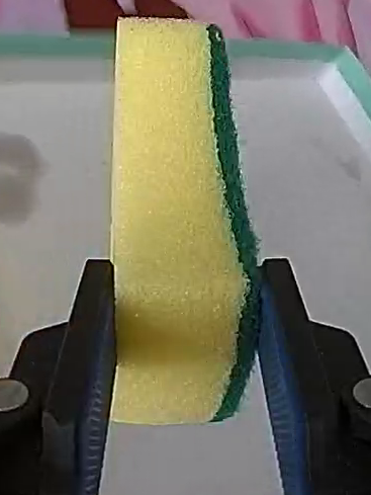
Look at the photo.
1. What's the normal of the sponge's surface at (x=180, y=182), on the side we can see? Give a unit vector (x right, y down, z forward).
(0.04, -0.43, -0.90)
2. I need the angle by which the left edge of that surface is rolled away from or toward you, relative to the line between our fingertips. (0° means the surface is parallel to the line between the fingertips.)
1° toward.
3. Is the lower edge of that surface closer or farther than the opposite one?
Closer.
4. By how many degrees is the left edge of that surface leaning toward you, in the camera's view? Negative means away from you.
2
